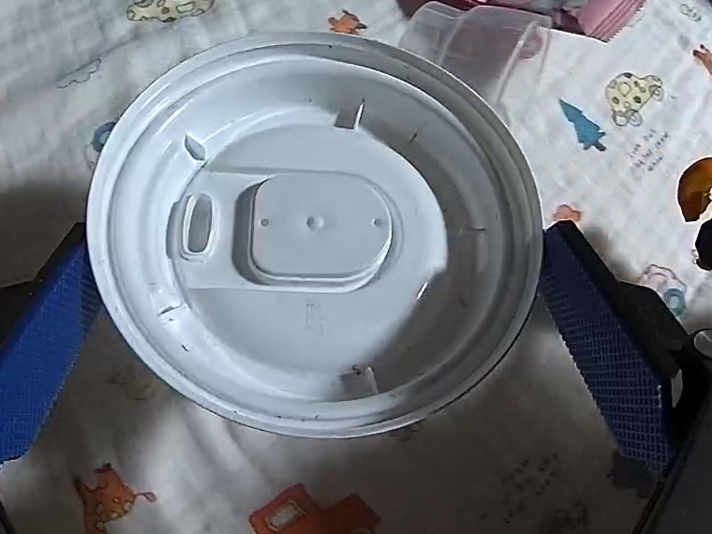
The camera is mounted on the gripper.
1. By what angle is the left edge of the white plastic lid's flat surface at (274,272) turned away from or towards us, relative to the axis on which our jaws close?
6 deg towards
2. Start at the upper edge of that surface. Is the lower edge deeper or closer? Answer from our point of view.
Closer
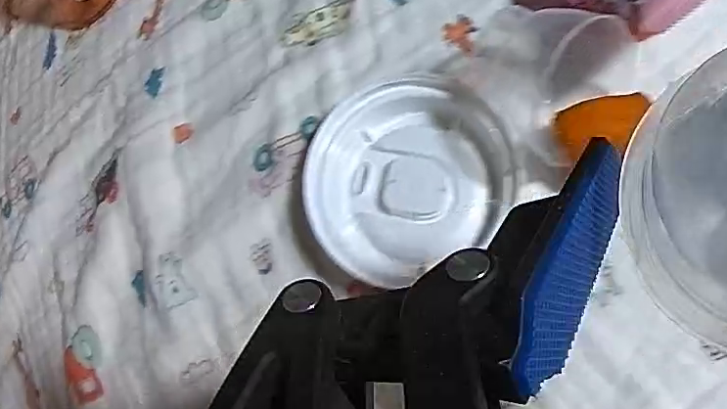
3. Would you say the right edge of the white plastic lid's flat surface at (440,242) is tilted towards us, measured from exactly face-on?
Yes
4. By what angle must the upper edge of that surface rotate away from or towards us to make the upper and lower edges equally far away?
Turn it 15 deg towards us
